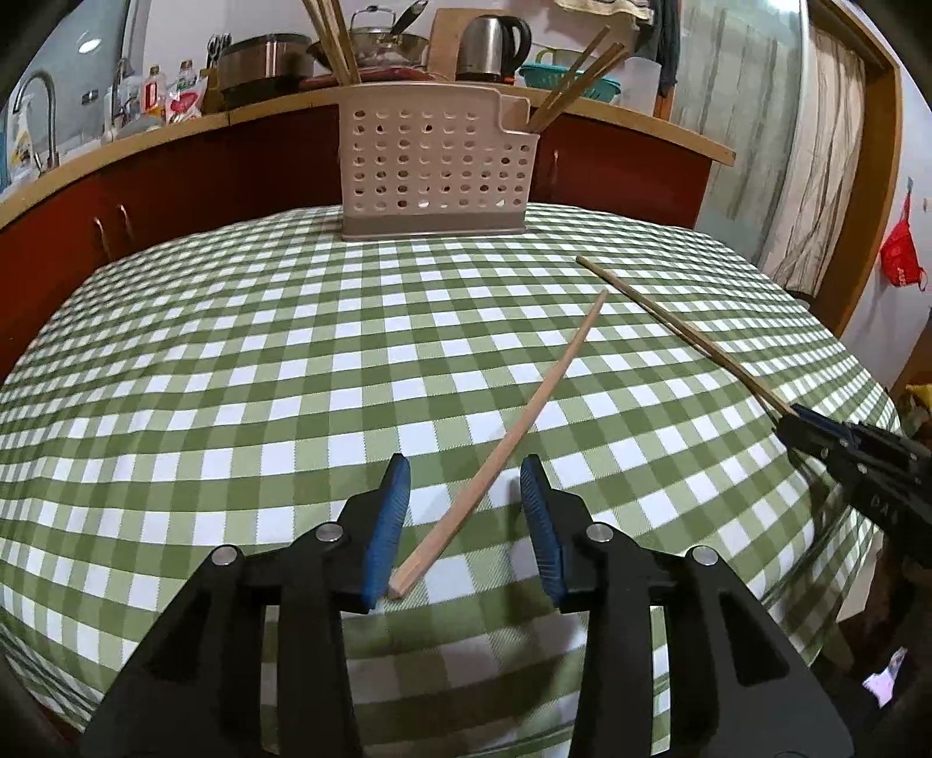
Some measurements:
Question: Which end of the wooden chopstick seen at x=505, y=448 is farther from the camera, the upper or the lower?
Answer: Upper.

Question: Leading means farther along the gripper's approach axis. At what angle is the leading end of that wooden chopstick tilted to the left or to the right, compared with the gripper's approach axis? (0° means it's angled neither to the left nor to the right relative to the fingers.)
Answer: Right by 35 degrees.

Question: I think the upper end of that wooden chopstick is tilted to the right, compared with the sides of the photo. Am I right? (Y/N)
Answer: Y

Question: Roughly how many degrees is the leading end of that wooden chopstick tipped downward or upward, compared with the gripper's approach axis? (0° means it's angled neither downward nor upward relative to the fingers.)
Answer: Up by 25 degrees.

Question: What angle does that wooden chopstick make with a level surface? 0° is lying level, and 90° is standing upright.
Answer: 1 degree.

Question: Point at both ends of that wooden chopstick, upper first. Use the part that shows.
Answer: x=607, y=290 and x=392, y=597

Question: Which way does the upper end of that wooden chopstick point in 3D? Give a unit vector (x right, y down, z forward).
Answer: [0.53, -0.54, 0.65]

